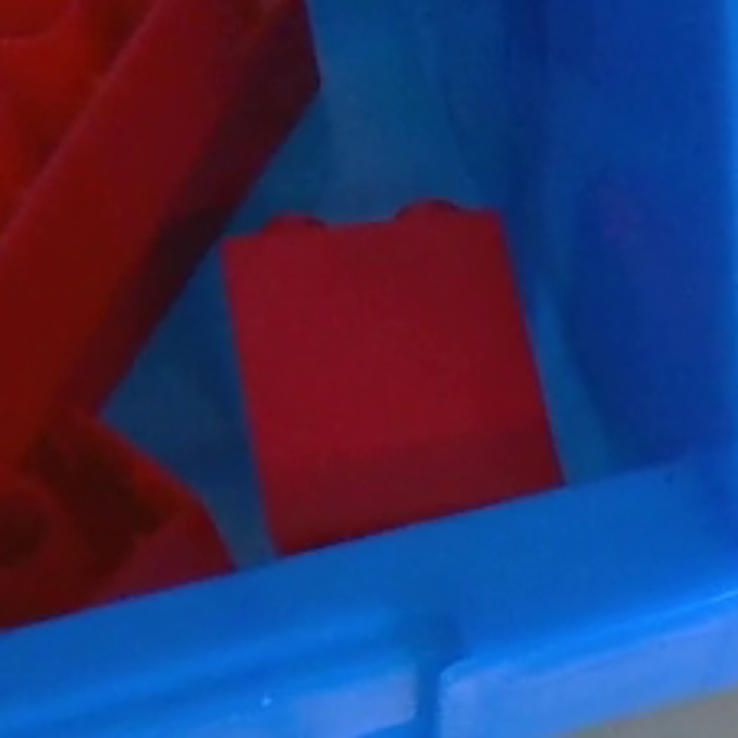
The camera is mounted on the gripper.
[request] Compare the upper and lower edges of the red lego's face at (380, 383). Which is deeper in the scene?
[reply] The upper edge.
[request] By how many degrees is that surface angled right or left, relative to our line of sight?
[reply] Left by 5 degrees.
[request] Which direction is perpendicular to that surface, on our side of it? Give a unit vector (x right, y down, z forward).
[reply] x=-0.08, y=-0.50, z=-0.86
